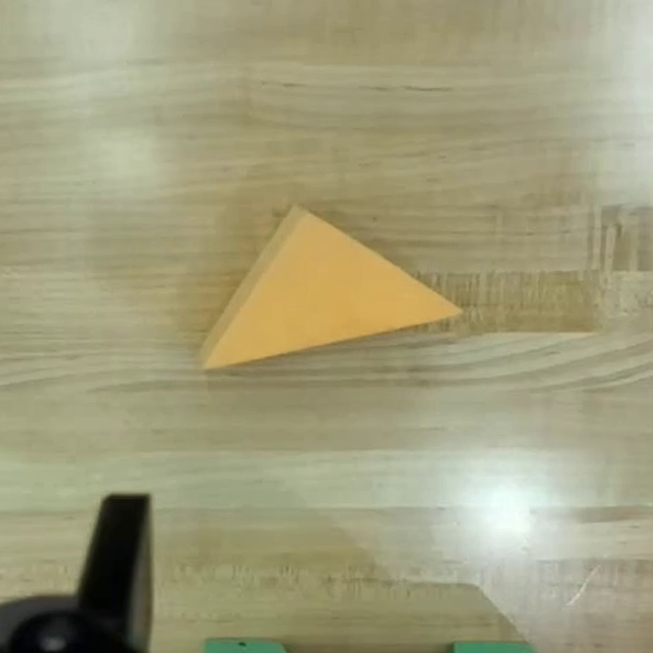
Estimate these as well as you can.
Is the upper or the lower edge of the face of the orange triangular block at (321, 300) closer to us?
The upper edge
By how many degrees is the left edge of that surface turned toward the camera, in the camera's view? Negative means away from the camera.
7
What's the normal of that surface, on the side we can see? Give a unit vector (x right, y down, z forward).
(0.13, 0.20, -0.97)
